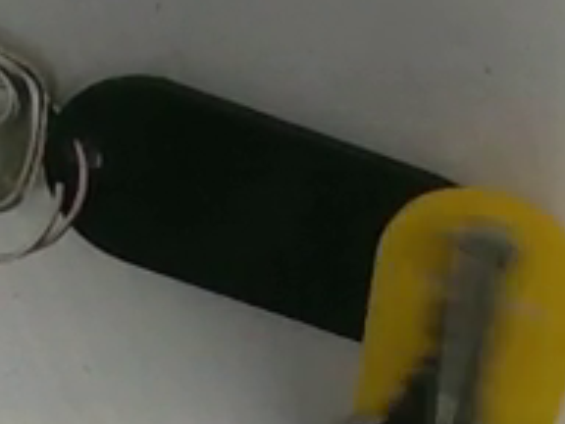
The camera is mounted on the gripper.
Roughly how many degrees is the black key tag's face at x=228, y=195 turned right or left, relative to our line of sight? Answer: Left by 15°
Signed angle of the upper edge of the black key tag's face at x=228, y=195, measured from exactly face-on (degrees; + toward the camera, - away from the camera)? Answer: 30
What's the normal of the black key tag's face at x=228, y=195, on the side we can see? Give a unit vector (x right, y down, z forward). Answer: (-0.20, 0.49, -0.85)
